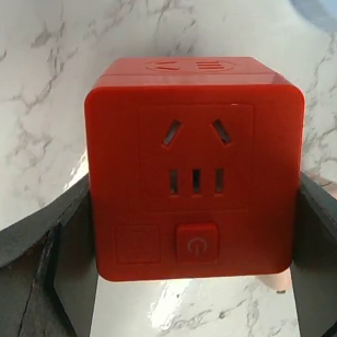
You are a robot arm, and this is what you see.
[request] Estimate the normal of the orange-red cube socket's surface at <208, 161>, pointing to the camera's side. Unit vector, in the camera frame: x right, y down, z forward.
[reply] [0.02, 0.35, -0.94]
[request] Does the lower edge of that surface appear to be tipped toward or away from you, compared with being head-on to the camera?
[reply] away from me
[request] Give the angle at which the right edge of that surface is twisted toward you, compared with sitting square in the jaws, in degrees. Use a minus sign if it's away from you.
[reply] -5
